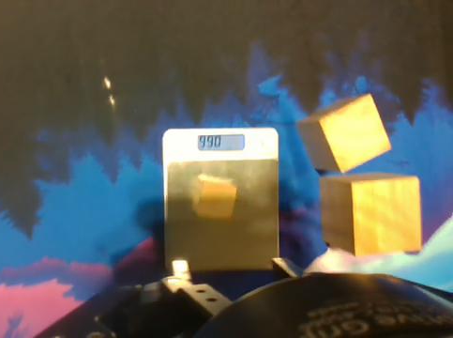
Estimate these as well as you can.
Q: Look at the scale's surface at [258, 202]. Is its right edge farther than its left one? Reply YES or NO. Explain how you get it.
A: Normal (right, down, forward): (0.24, 0.05, -0.97)
Result: YES
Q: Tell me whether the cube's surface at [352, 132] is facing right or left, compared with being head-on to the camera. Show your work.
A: Normal (right, down, forward): (0.20, 0.07, -0.98)
Result: Right.
